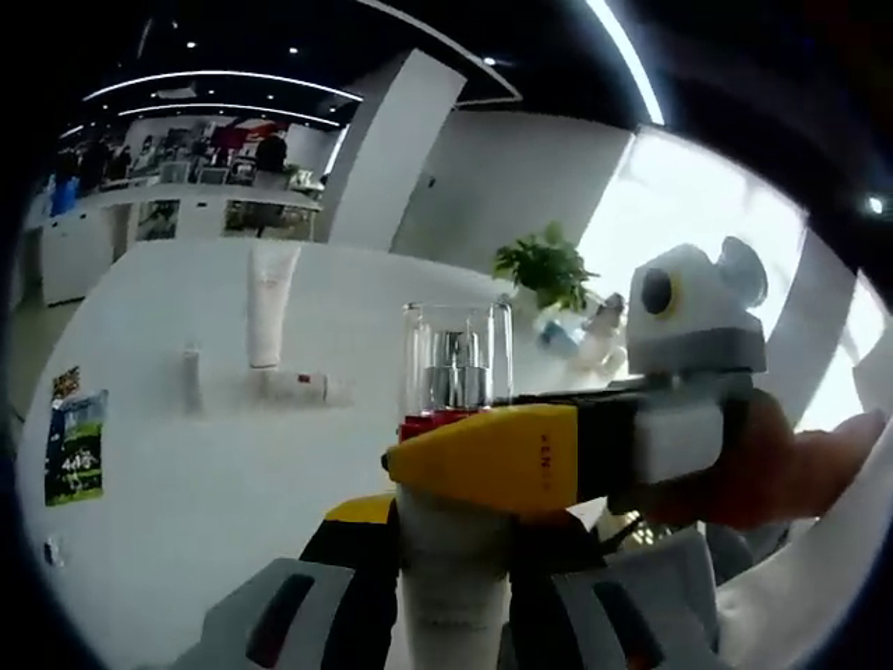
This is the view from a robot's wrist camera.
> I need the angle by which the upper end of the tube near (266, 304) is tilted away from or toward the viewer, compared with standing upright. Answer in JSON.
{"direction": "away", "degrees": 2}
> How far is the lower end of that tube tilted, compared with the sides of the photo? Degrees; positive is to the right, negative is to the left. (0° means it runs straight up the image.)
-5
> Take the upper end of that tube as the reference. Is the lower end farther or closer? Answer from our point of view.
farther
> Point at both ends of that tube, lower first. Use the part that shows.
(263, 367) and (274, 242)
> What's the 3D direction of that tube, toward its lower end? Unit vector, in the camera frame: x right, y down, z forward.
[-0.34, 0.86, 0.37]
